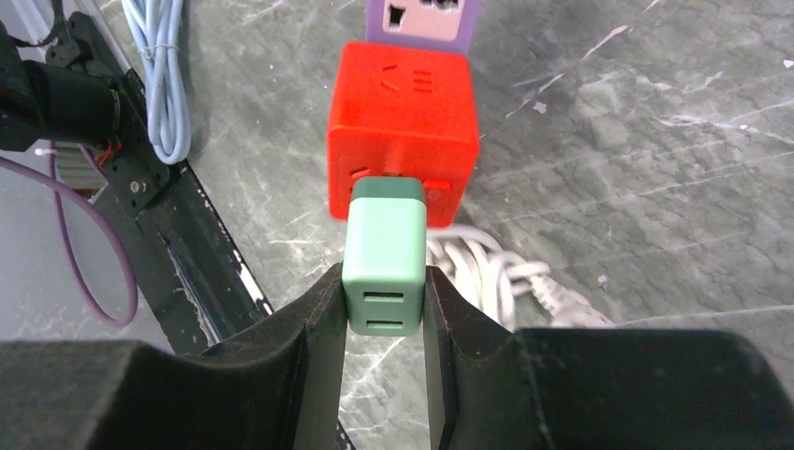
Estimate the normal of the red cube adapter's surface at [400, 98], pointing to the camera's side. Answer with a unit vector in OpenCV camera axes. x=0.10, y=-0.54, z=-0.84
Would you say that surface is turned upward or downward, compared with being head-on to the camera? up
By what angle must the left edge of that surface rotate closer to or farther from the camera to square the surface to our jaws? turn it farther from the camera by 7 deg
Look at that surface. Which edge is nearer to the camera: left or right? left
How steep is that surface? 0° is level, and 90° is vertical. 45 deg
